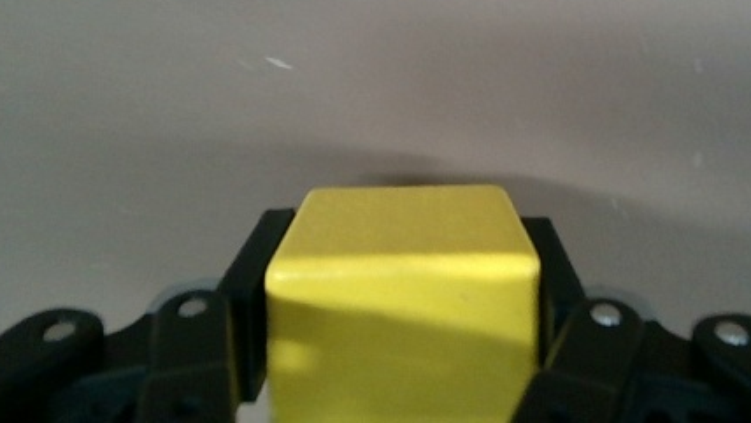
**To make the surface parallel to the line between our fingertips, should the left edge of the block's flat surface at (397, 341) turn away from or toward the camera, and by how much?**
Turn it 3° away from the camera

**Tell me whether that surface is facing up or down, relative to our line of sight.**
Down

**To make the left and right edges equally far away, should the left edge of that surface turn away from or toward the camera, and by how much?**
Turn it 1° toward the camera

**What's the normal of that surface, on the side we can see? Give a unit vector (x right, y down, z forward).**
(-0.04, 0.39, -0.92)

